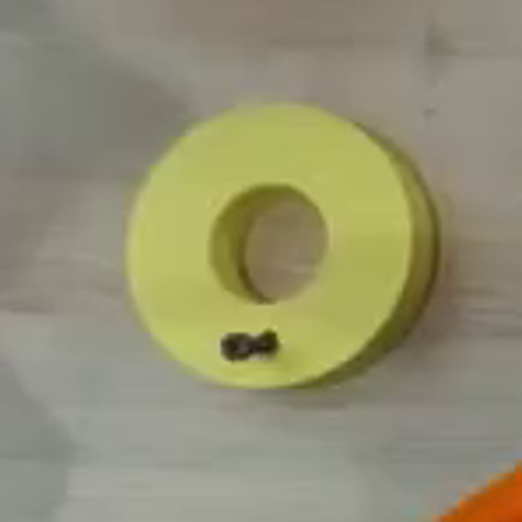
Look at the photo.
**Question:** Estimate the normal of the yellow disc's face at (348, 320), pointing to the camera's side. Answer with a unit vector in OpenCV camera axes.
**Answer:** (-0.52, -0.16, -0.84)

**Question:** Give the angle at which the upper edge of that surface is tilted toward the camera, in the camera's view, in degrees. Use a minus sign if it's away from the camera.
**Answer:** -8

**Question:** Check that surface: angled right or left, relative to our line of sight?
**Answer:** left

